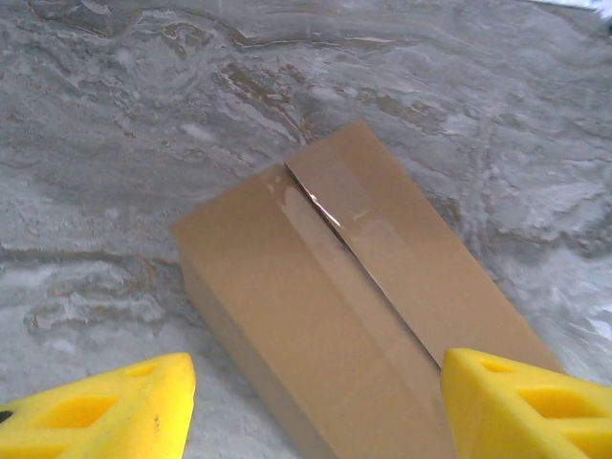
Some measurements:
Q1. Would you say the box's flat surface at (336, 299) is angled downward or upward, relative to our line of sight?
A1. up

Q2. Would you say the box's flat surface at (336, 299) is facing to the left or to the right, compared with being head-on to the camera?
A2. right

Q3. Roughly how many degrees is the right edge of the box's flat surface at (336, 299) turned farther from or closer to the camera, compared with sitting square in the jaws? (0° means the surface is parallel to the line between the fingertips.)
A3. 15 degrees farther

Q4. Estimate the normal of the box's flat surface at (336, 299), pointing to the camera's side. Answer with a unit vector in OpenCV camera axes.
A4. (0.22, -0.31, -0.92)

